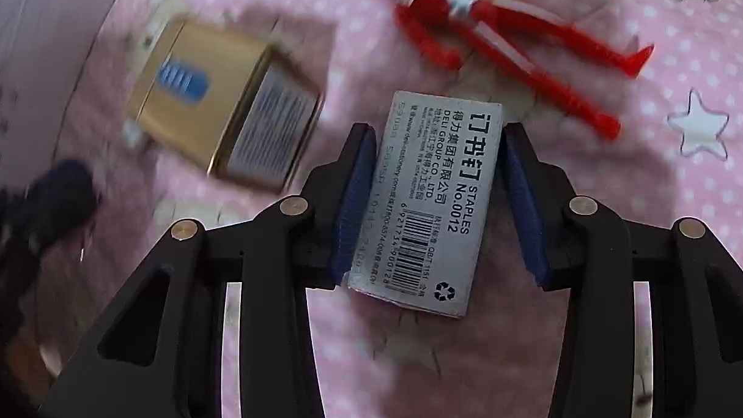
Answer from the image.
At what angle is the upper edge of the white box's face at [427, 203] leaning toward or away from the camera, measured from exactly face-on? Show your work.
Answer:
Normal (right, down, forward): x=-0.31, y=-0.04, z=-0.95
Result: Away by 3 deg.
